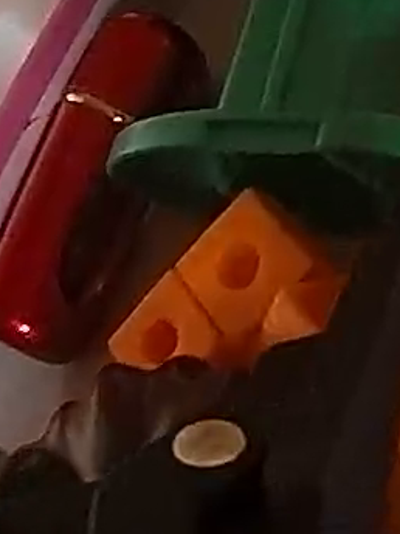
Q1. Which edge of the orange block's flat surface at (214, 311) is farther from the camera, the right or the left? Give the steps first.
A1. Normal (right, down, forward): [-0.60, -0.27, -0.75]
Result: Left.

